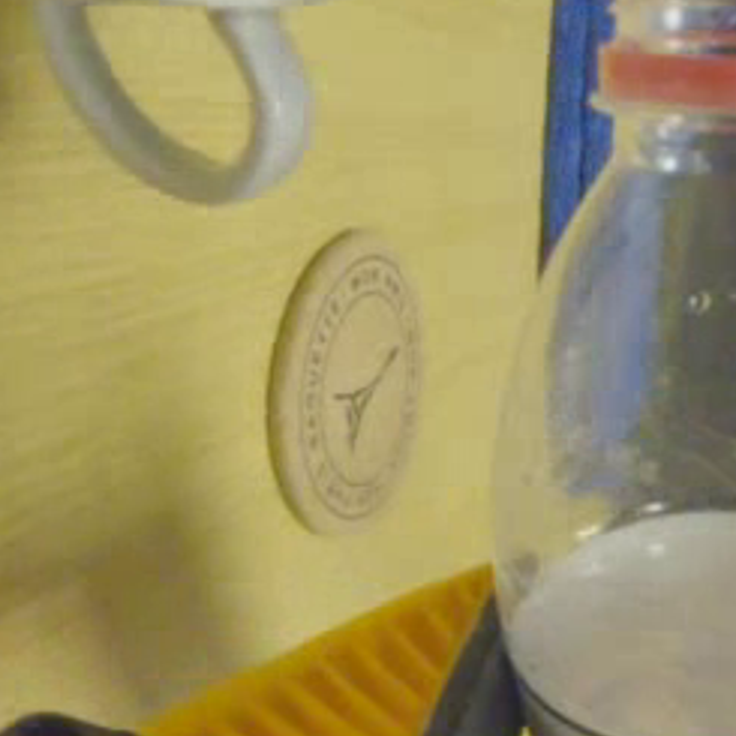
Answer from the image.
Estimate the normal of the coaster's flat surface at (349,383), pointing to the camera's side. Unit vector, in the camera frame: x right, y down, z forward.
[0.89, 0.07, -0.45]

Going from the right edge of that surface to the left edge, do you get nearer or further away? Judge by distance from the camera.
Nearer

